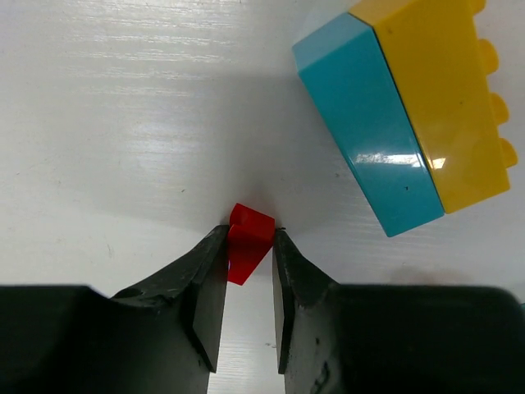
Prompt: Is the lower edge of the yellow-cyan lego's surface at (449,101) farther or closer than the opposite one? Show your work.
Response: Normal (right, down, forward): [-0.02, 0.56, -0.83]
Result: farther

